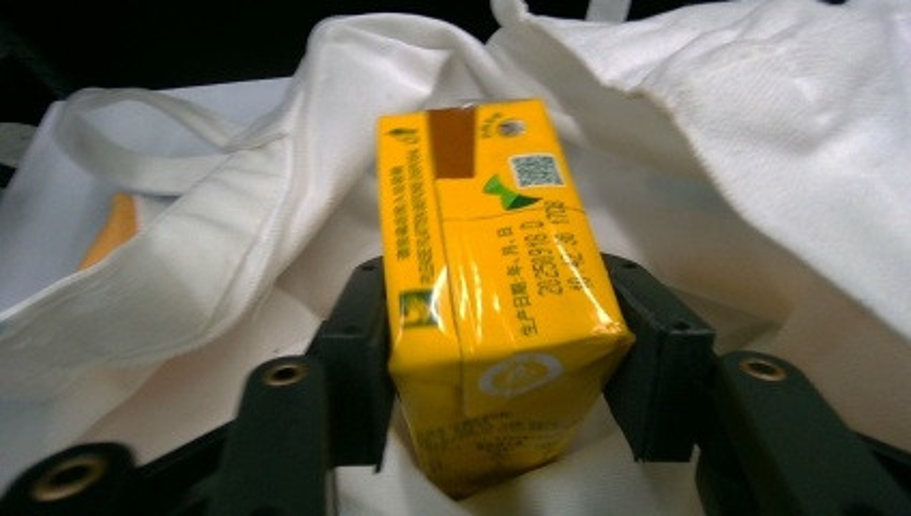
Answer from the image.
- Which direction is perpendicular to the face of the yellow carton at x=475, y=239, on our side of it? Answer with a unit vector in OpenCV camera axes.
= [-0.03, -0.54, -0.84]
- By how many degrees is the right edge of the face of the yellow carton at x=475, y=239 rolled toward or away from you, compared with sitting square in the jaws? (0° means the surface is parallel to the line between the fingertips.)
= Toward by 2°
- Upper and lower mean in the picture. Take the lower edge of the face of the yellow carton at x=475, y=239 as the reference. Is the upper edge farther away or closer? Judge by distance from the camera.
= Farther away
